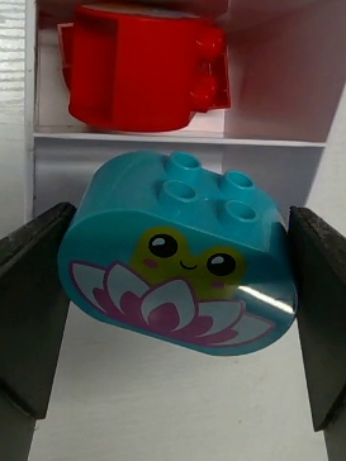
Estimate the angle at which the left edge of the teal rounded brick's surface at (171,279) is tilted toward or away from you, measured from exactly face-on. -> away from me by 7°
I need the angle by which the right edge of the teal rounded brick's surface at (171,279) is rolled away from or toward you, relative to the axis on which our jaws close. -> toward me by 2°
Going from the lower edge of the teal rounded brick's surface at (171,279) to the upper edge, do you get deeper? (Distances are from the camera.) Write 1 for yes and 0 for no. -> 0
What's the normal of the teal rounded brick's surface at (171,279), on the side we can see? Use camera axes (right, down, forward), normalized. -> [-0.10, 0.53, -0.84]
